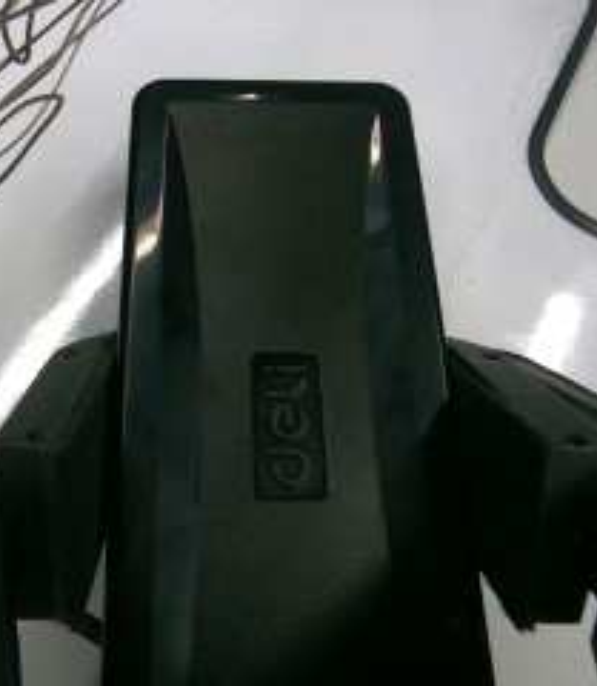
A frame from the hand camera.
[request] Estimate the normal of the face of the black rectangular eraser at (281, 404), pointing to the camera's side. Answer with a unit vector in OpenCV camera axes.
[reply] (0.16, -0.36, -0.92)
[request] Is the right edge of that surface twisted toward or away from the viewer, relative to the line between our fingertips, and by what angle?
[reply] Away by 3 deg
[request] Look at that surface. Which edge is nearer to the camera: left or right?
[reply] Left
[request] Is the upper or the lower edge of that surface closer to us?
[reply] Lower
